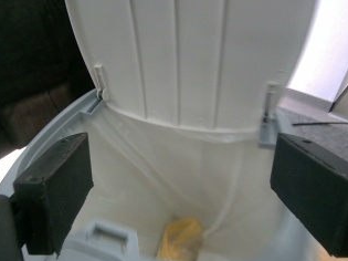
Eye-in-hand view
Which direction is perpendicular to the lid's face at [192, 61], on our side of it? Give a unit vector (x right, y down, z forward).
[-0.29, 0.63, -0.73]
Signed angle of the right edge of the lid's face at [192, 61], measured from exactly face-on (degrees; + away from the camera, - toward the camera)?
-14
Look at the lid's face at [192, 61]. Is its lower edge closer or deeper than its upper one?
Deeper.
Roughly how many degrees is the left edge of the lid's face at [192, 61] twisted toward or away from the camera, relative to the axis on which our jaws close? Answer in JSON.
{"direction": "away", "degrees": 19}
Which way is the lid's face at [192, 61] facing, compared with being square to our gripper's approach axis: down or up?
Down.
